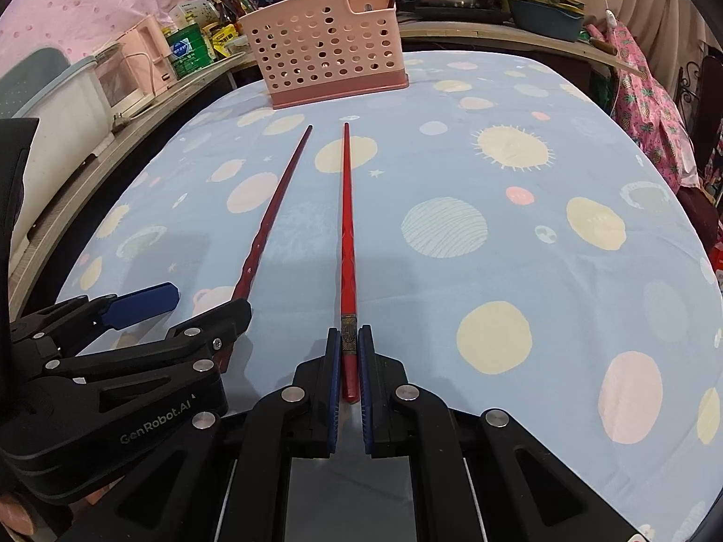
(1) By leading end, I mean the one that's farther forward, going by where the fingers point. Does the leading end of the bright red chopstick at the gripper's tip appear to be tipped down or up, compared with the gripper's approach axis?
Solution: Up.
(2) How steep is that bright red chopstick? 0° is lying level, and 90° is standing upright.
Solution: 2°.
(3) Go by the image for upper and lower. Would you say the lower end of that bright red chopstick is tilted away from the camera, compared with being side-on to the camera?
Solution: No.
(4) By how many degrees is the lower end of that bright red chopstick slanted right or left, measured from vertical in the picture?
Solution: Right by 1°.
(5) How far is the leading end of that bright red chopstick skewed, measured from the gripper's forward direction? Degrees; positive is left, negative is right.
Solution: 1
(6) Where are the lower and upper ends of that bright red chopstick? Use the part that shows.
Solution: (350, 403) and (346, 123)
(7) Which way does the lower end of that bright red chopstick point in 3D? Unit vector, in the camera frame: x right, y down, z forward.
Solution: [0.04, 0.79, -0.62]
